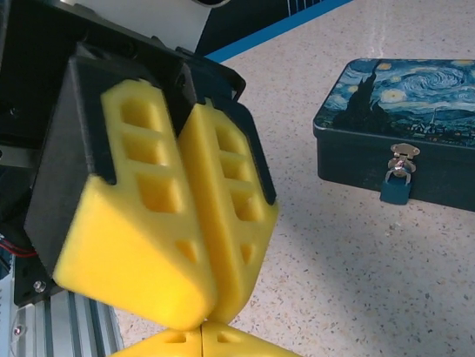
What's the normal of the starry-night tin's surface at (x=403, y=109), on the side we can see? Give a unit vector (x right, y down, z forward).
(-0.21, -0.69, -0.69)
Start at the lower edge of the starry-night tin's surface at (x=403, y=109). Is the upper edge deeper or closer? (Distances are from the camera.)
deeper
